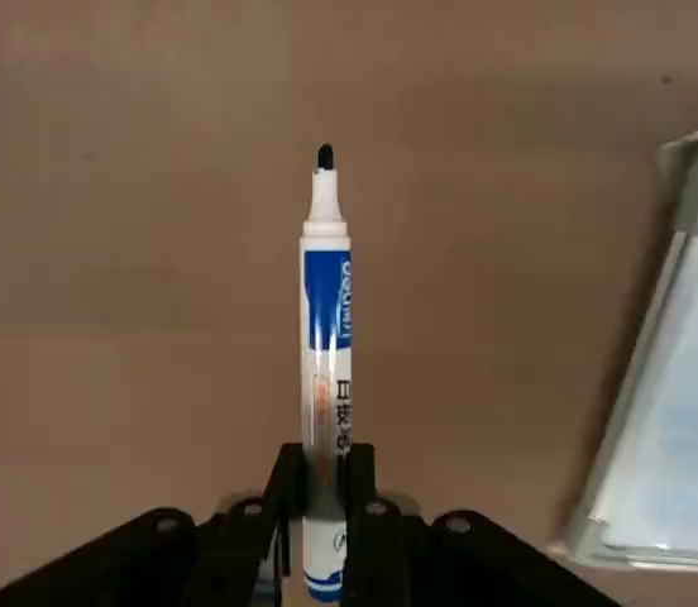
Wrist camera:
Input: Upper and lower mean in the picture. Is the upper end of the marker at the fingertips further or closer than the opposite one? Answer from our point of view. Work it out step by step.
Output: Ends: upper (326, 144); lower (324, 601)
Axis, lower to upper (right, down, forward): x=0.01, y=-1.00, z=-0.07
Result: closer
